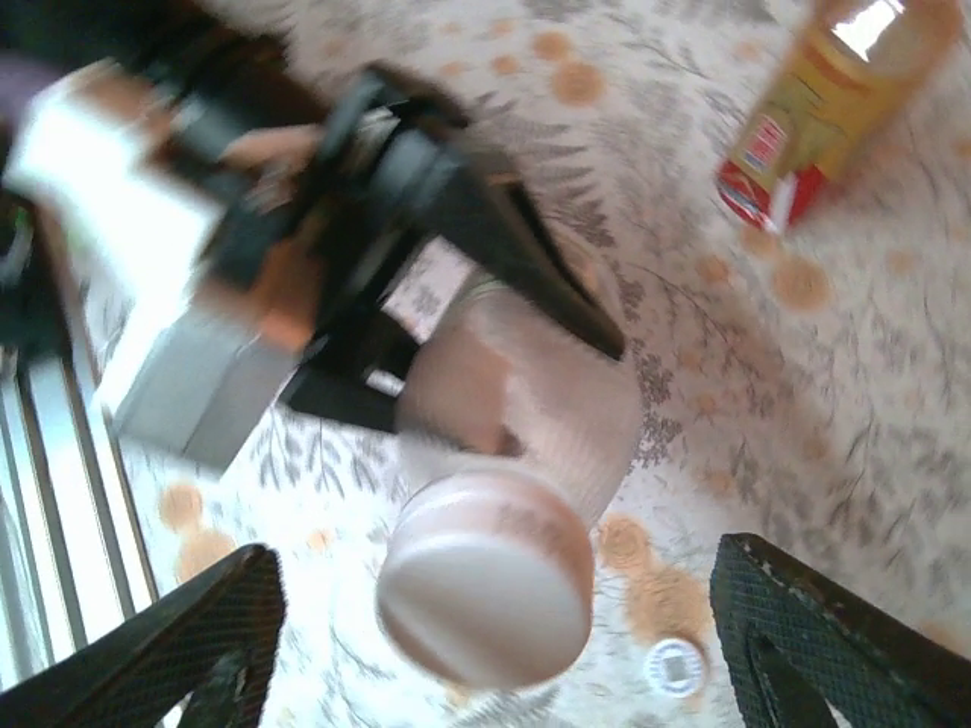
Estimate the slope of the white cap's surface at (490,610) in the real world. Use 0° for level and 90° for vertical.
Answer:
41 degrees.
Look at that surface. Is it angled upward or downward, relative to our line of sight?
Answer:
Down.
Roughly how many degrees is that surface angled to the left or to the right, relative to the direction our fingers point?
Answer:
Left by 8 degrees.
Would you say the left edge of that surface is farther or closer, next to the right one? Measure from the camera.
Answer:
Farther.
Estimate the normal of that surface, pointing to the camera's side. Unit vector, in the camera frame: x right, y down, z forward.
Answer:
x=-0.14, y=0.38, z=-0.91
